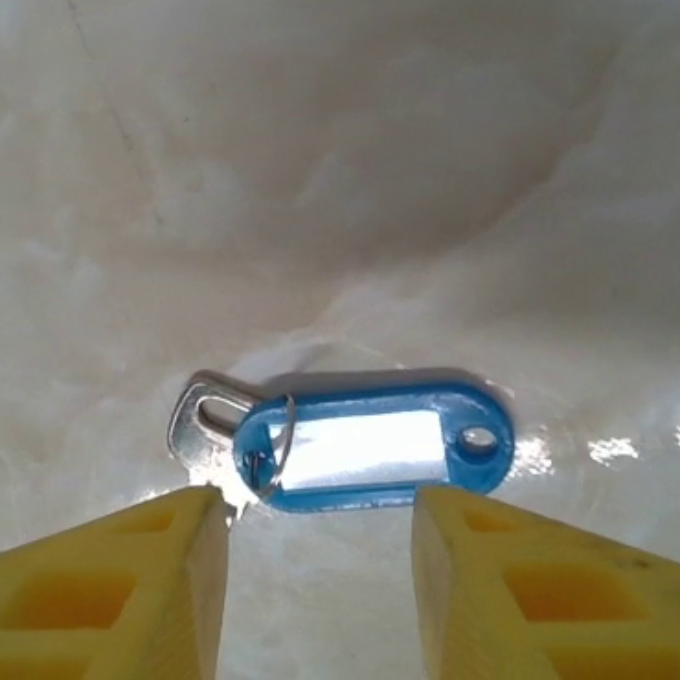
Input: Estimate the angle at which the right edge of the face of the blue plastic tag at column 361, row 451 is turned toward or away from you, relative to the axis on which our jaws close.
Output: toward by 13°
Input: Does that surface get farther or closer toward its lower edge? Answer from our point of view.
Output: farther
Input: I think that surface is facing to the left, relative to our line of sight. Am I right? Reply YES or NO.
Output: YES
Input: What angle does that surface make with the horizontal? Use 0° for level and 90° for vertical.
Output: 2°
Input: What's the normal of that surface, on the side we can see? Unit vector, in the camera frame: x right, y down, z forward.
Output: (-0.19, 0.38, -0.91)
